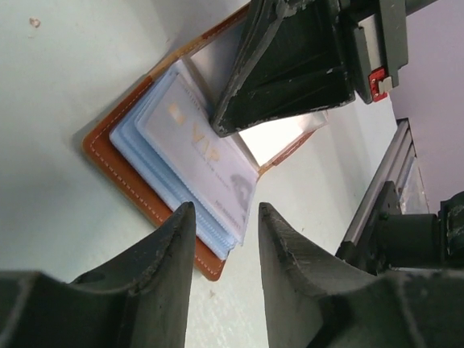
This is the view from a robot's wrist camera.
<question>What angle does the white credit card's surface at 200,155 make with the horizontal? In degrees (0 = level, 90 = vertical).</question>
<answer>8°</answer>
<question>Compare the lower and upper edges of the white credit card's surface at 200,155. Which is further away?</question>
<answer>Upper</answer>
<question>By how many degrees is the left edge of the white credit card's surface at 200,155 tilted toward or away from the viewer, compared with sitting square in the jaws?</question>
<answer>53° toward</answer>
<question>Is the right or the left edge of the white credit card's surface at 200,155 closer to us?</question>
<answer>Left</answer>
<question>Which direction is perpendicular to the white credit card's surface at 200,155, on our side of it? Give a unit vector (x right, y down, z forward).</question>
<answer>(0.80, -0.22, -0.56)</answer>
